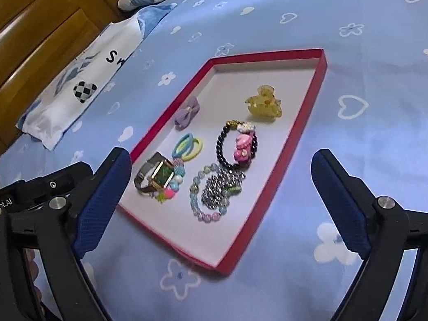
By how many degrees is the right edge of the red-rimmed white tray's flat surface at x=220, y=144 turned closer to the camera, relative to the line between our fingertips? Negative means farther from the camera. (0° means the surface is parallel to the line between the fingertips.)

28

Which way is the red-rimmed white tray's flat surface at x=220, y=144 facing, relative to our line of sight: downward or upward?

up

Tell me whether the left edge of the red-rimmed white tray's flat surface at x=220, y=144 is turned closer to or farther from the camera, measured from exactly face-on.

farther

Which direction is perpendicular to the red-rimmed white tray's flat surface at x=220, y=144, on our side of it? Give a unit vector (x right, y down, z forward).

(-0.47, -0.56, -0.69)

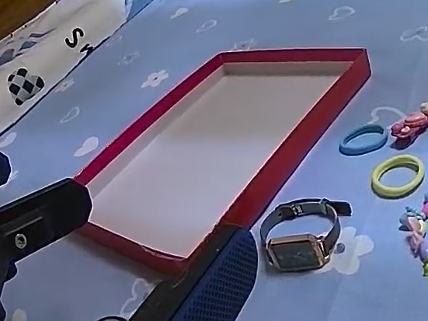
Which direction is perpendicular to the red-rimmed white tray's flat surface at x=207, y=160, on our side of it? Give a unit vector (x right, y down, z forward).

(-0.40, -0.77, -0.50)

